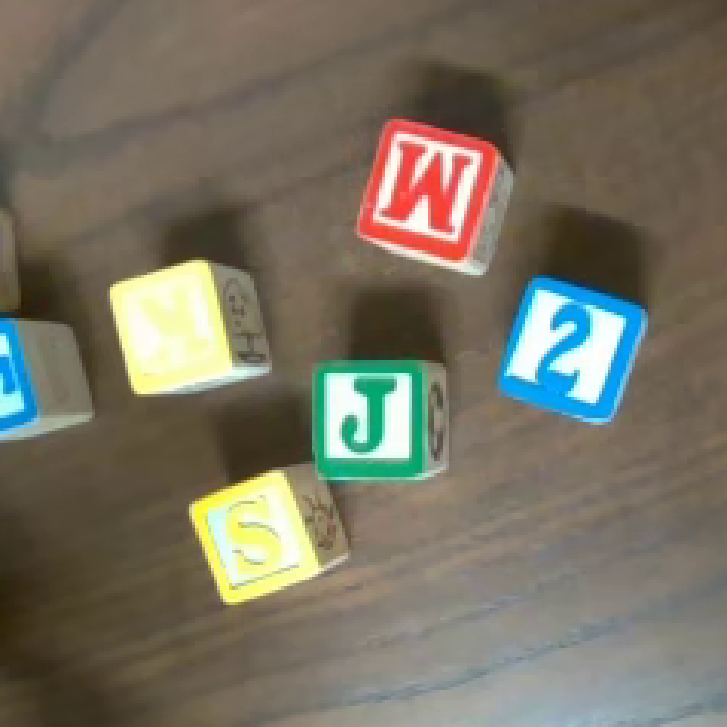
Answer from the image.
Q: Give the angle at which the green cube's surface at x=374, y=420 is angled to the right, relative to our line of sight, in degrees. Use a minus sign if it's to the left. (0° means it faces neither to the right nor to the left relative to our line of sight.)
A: -16
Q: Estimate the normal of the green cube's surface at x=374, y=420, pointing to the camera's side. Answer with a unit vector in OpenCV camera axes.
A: [-0.29, -0.03, -0.96]
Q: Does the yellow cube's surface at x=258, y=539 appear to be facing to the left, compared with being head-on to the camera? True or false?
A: true
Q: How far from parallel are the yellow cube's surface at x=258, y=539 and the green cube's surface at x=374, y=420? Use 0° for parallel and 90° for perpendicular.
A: 0°
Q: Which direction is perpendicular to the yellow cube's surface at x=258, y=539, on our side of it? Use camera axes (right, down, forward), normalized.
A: [-0.29, -0.03, -0.96]
